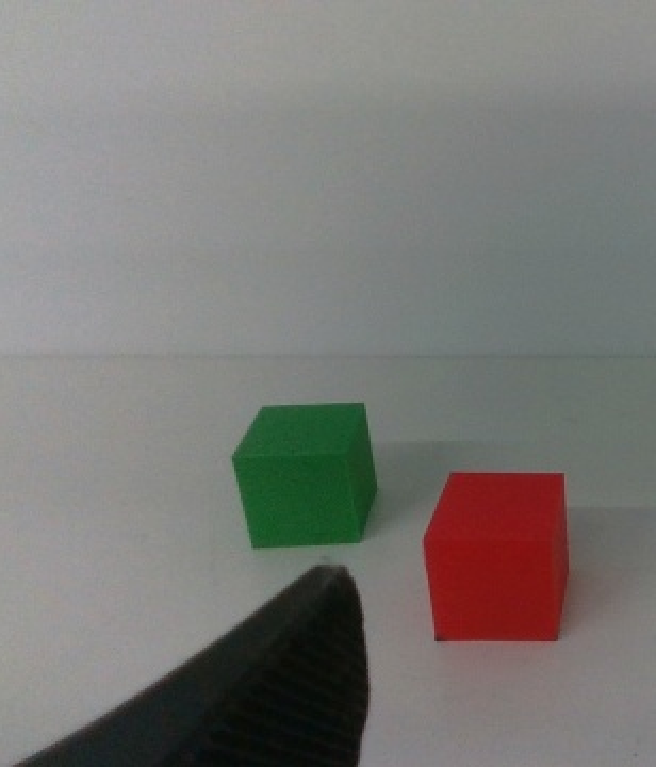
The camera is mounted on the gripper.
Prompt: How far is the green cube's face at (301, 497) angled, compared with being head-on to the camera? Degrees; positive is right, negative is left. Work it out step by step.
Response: Normal (right, down, forward): (-0.16, 0.42, -0.89)
Result: -11

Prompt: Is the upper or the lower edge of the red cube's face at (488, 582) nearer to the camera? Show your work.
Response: Normal (right, down, forward): (-0.29, 0.45, -0.85)
Result: Upper

